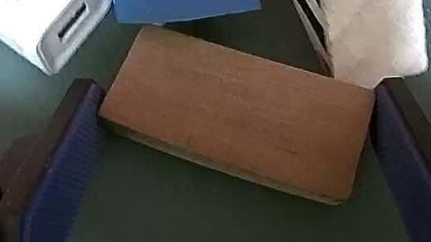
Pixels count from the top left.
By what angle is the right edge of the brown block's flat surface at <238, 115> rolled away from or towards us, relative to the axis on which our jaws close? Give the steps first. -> Normal (right, down, forward): (-0.03, -0.30, -0.95)
Line between the fingertips: (1.00, 0.01, -0.04)
Result: 0°
